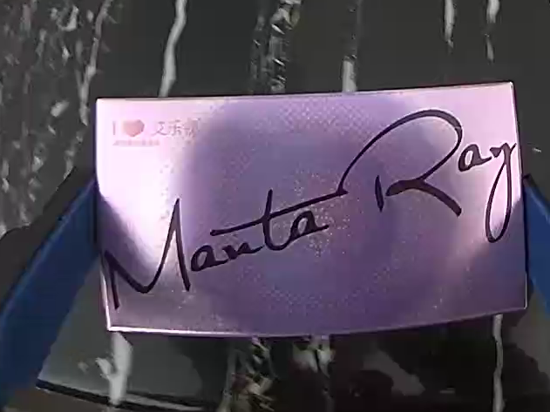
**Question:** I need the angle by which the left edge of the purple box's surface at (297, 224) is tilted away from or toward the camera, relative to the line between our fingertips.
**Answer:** 0 degrees.

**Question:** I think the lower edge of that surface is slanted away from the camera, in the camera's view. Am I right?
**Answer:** Yes.

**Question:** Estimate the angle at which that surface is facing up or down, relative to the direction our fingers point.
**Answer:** 28 degrees up.

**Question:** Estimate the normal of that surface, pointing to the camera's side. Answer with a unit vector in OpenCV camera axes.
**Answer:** x=-0.03, y=0.11, z=-0.99

